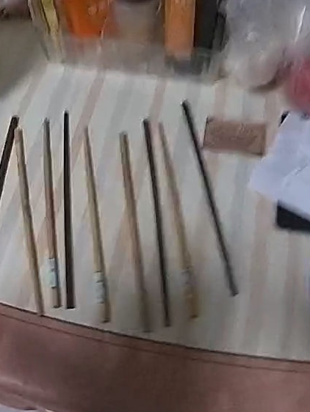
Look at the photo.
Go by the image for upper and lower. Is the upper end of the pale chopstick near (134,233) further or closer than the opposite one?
further
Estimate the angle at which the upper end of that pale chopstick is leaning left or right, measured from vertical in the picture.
7° left
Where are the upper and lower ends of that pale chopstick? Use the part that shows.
(122,132) and (146,332)
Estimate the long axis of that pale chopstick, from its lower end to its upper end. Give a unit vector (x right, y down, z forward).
(-0.14, -0.89, 0.44)
